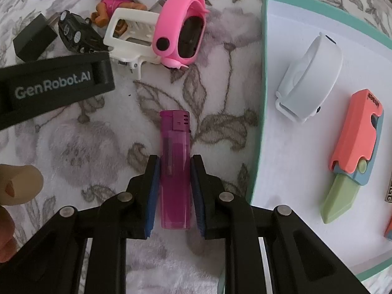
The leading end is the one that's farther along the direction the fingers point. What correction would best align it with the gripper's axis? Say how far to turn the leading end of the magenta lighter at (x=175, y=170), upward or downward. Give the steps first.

Ends: upper (x=174, y=110); lower (x=175, y=229)
Axis, lower to upper (right, down, forward): [-0.02, -1.00, 0.02]
Fingers: [-0.11, -0.43, 0.89]
Result: Turn it 63 degrees down.

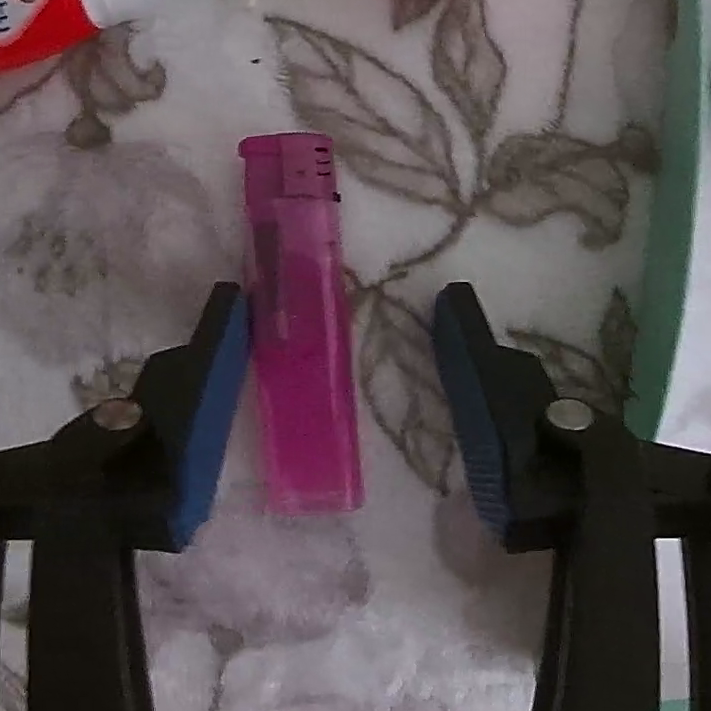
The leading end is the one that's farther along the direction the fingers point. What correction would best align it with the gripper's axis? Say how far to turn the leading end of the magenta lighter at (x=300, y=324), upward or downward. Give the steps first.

Ends: upper (x=286, y=133); lower (x=317, y=513)
Axis, lower to upper (right, down, forward): [-0.07, -0.97, -0.22]
Fingers: [-0.03, -0.57, 0.82]
Result: Turn it 68 degrees down.

